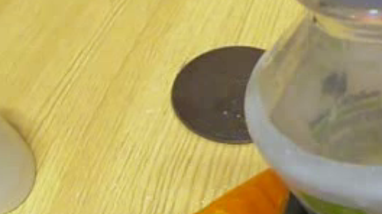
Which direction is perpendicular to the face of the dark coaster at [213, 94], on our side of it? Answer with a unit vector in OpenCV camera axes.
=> (-0.18, -0.55, -0.81)
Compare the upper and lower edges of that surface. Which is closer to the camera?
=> Lower.
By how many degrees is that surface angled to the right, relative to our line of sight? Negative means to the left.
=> -10
